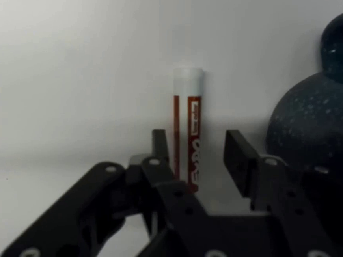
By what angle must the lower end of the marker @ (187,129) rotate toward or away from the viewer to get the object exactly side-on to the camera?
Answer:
turn it toward the viewer by 12°
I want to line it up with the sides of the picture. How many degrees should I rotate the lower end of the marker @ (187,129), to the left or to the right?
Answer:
turn it to the right by 1°
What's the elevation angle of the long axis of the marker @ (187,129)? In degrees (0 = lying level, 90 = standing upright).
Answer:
1°
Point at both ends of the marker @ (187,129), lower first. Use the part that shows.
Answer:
(187,192) and (188,67)
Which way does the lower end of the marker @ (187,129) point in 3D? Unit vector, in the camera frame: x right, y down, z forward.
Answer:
(0.00, 0.98, 0.20)
